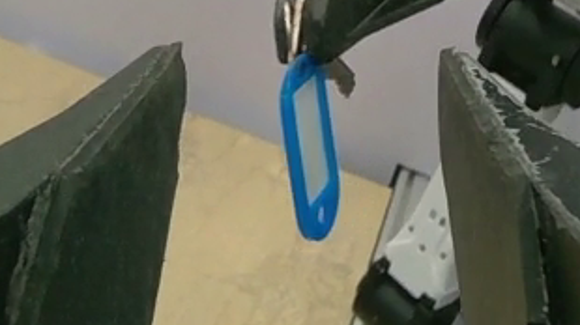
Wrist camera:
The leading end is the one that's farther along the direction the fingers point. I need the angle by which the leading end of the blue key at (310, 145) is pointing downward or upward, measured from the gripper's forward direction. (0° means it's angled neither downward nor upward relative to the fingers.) up by 45 degrees
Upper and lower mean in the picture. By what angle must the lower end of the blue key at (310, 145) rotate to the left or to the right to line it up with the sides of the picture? turn it left by 6 degrees
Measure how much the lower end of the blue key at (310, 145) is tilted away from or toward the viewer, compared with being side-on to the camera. away by 18 degrees
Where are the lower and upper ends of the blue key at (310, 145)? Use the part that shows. (320, 240) and (301, 55)
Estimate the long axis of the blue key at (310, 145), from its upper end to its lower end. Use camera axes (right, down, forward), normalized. x=0.11, y=0.94, z=0.32
